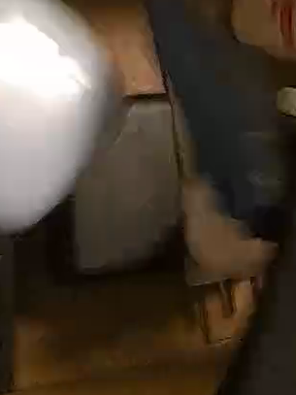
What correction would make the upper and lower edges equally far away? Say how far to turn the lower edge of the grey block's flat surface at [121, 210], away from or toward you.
0 degrees
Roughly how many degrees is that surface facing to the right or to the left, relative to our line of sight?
right by 12 degrees
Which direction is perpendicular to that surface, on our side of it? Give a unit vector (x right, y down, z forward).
x=0.24, y=-0.03, z=-0.97
